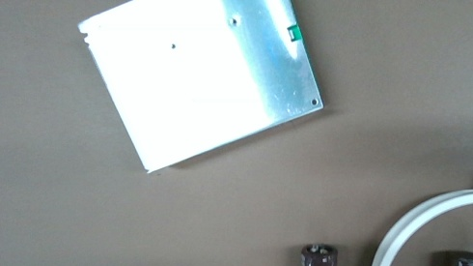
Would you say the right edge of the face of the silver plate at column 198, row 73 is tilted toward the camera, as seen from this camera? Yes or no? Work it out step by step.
Normal (right, down, forward): [-0.17, 0.07, -0.98]
Result: Yes
